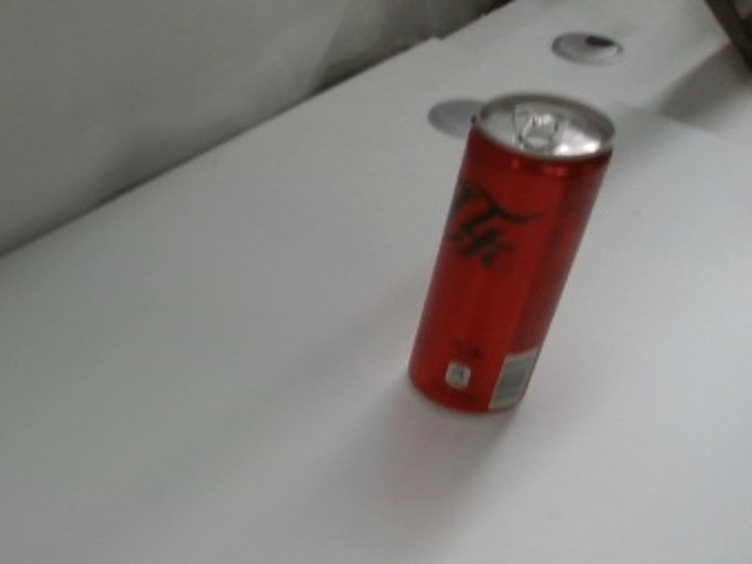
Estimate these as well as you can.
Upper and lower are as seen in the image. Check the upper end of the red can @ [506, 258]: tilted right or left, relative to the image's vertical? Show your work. Ends: upper [554, 97]; lower [460, 409]
Result: right
